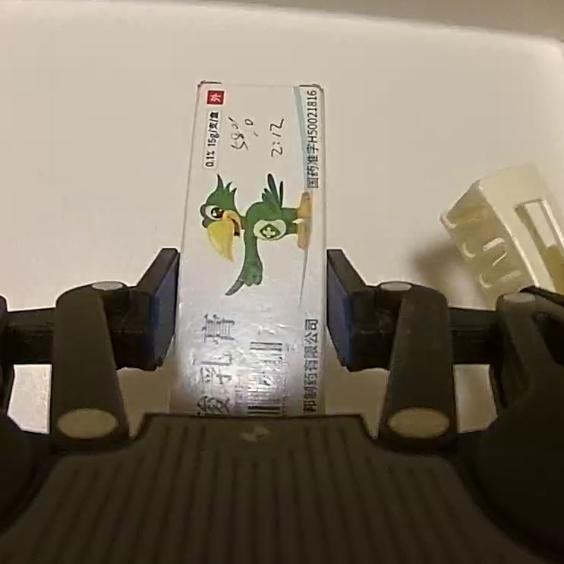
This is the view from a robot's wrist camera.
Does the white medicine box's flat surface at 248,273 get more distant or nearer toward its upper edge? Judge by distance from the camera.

more distant

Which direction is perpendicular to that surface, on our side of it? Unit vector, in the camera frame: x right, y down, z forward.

(0.04, -0.19, -0.98)

